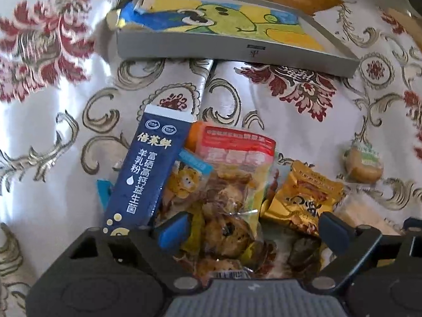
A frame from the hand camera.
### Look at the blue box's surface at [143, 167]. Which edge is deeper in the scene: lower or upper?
the upper edge

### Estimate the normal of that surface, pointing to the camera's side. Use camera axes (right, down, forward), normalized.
[0.19, -0.55, -0.81]

